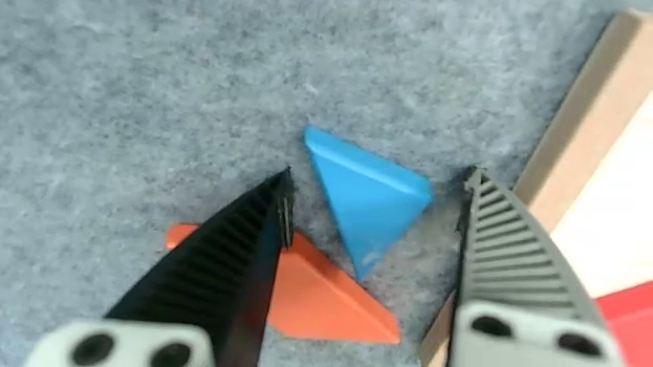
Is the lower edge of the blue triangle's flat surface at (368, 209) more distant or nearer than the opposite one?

more distant

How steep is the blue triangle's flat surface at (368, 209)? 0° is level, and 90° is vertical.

2 degrees

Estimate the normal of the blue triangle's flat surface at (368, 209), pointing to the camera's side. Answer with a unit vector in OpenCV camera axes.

[-0.04, 0.66, -0.75]

